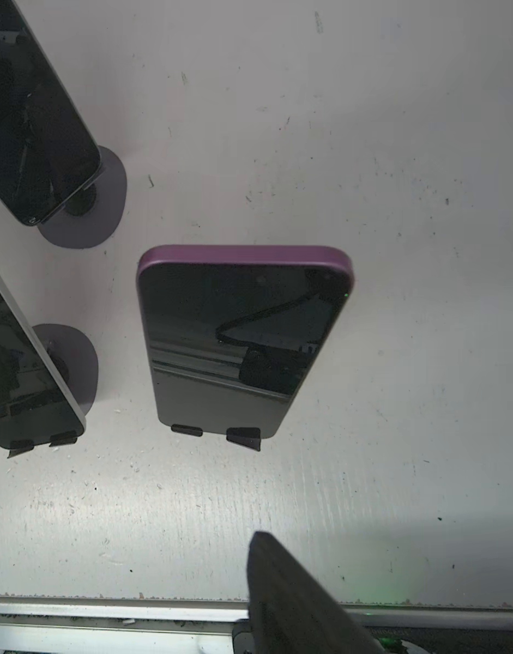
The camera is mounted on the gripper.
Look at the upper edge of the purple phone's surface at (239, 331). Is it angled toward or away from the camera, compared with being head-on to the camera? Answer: toward the camera
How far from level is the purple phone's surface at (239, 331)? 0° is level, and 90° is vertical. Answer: 57°
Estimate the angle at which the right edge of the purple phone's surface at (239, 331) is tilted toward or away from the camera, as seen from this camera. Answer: away from the camera by 1°
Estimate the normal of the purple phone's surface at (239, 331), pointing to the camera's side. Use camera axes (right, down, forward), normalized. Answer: [0.03, 0.81, -0.59]
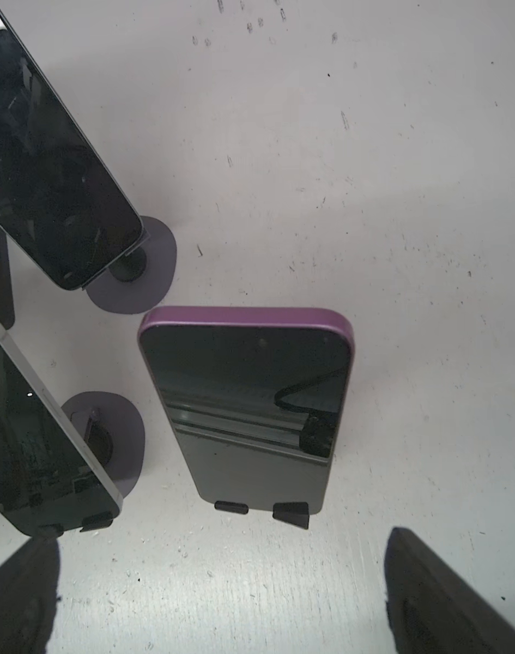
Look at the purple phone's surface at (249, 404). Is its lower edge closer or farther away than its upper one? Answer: farther away
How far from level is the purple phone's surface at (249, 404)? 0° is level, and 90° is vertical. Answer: 57°
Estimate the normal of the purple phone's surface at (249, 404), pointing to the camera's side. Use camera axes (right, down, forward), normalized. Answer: [-0.05, 0.70, -0.72]
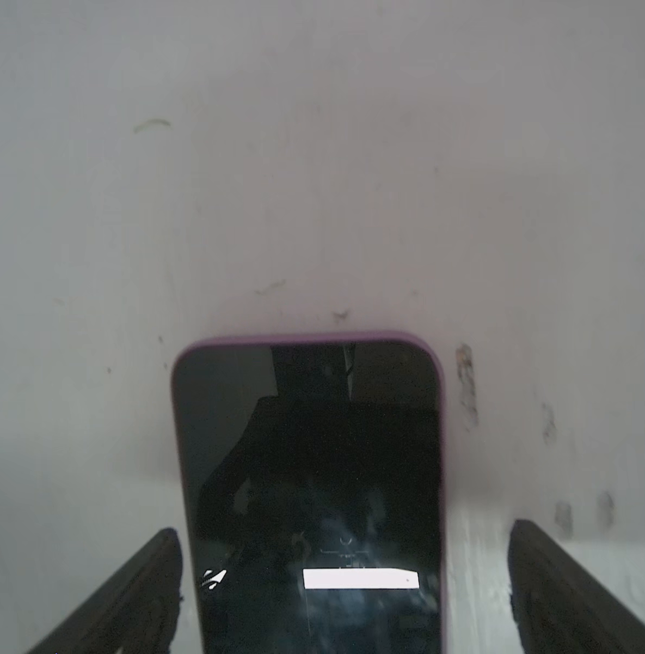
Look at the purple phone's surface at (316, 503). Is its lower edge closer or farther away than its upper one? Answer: farther away
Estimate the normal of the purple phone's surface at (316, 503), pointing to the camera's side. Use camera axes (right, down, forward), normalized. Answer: [-0.12, 0.10, -0.99]
